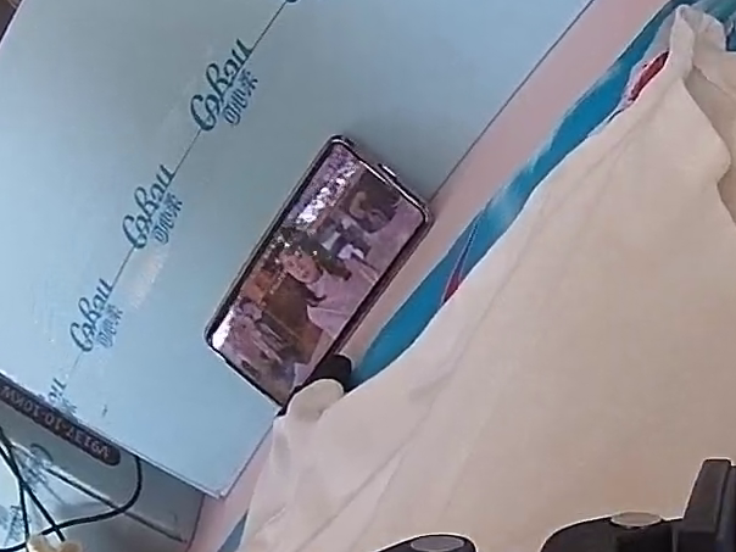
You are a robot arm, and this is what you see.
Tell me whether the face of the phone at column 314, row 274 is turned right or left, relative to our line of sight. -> Left
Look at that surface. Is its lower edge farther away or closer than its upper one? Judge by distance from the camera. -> Farther away
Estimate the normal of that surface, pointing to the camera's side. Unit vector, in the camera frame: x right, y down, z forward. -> (-0.30, 0.28, -0.91)
